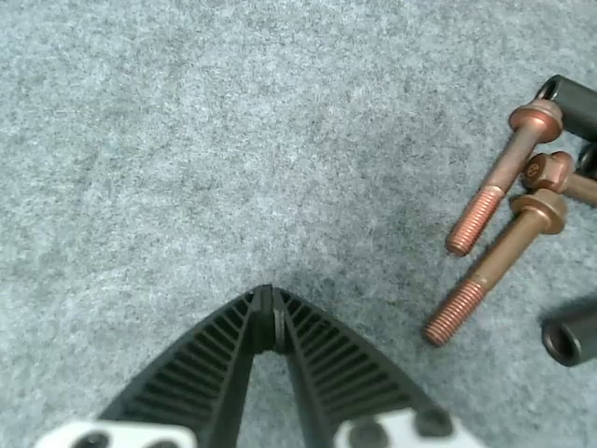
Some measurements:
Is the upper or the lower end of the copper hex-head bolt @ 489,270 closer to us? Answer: The lower end.
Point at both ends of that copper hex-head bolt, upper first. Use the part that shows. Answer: 555,192 and 428,341
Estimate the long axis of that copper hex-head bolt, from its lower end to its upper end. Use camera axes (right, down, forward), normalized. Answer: (0.70, -0.69, 0.20)
